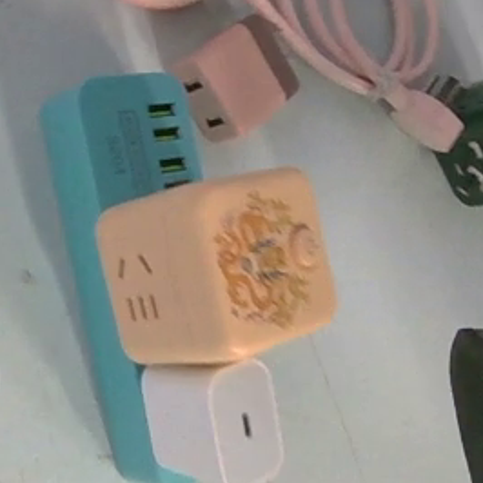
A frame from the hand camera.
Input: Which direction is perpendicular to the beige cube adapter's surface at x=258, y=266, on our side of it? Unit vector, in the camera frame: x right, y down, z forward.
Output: x=0.65, y=-0.13, z=-0.75
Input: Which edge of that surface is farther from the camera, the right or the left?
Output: the right edge
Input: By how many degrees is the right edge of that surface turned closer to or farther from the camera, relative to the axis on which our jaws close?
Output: farther from the camera by 40°
